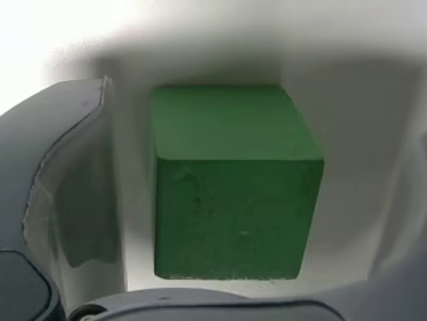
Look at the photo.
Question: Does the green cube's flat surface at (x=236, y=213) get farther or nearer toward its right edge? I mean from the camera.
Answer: farther

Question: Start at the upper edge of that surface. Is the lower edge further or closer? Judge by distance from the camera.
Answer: further

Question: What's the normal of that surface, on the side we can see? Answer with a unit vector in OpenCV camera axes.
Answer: x=0.11, y=0.50, z=-0.86

